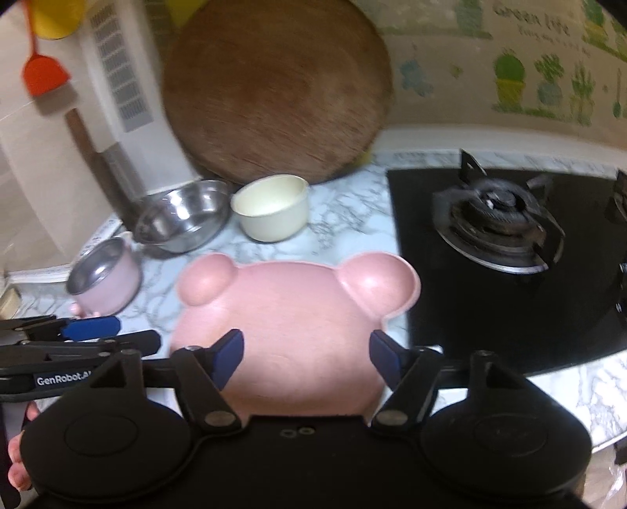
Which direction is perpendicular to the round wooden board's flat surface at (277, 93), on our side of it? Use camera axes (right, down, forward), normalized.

[-0.05, 0.70, -0.71]

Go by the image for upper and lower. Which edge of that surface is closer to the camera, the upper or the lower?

upper

